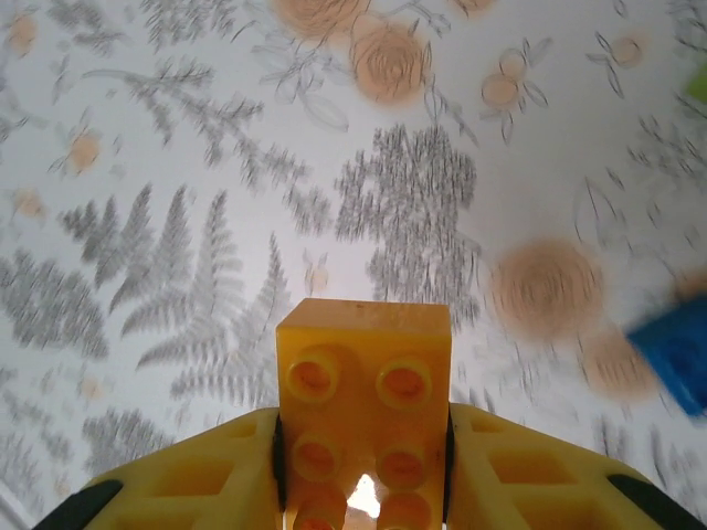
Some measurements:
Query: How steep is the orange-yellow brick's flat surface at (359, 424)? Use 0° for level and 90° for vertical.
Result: 7 deg
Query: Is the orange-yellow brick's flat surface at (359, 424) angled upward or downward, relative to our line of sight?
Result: downward
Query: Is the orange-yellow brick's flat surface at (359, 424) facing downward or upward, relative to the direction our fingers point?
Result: upward
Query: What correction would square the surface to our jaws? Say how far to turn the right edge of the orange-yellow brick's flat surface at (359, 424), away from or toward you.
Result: turn it away from me by 7 deg
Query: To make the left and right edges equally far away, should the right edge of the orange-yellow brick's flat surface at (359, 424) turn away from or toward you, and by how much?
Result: turn it away from me by 8 deg
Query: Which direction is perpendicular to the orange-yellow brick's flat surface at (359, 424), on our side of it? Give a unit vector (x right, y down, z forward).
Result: (-0.13, 0.12, -0.98)
